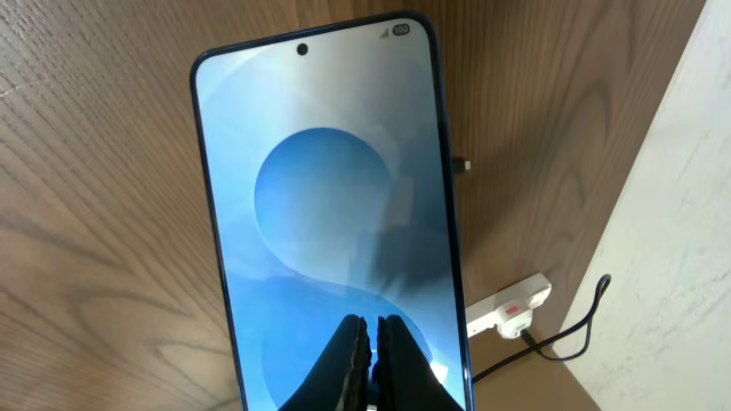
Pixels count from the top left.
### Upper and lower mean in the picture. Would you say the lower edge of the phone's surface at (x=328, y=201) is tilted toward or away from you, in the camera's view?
away

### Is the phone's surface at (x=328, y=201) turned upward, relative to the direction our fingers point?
yes

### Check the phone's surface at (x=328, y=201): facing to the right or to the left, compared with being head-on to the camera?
left

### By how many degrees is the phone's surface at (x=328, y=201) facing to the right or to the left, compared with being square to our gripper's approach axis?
left by 10 degrees

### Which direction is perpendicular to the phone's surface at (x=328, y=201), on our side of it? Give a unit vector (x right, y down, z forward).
(-0.17, 0.16, -0.97)

